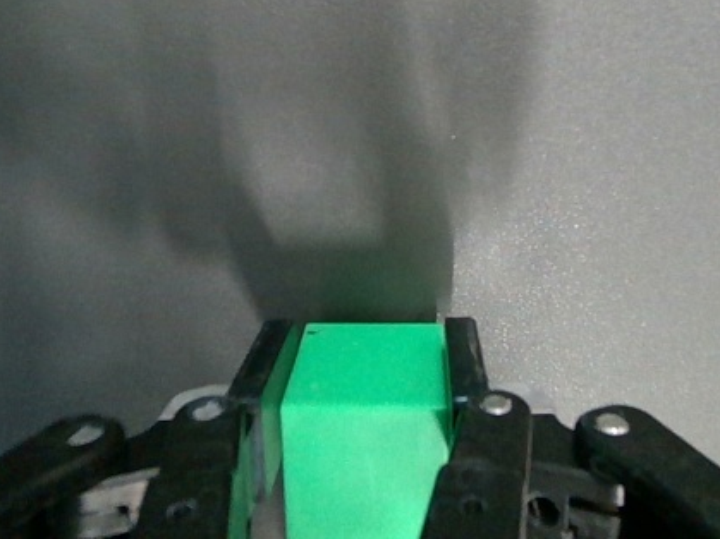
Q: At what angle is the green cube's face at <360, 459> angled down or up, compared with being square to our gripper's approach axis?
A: 1° down
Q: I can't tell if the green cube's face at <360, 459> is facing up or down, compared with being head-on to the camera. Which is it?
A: down
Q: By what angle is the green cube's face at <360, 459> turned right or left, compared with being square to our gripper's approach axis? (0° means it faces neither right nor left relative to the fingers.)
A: 2° left
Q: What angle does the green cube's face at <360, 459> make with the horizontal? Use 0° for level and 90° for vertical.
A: 13°
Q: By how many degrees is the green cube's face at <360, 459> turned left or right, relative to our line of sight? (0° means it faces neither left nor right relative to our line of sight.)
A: 7° left
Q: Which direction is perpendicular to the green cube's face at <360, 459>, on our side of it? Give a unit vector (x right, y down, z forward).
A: (-0.10, 0.30, -0.95)
